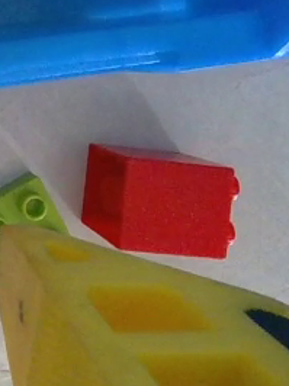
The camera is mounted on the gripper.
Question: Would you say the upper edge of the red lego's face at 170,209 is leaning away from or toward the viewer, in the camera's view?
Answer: toward

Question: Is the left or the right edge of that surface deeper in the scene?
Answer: right

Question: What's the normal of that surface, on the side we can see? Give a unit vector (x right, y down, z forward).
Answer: x=0.45, y=0.20, z=-0.87

